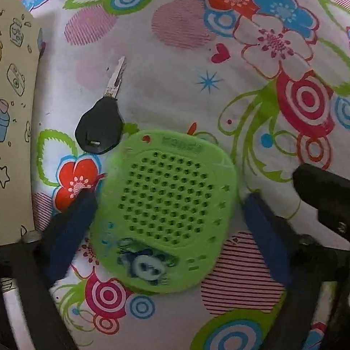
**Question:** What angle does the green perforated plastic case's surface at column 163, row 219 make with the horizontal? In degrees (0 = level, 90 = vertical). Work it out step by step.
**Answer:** Normal (right, down, forward): x=-0.04, y=-0.15, z=-0.99
Up: x=-0.05, y=-0.16, z=-0.99
Result: 0°.

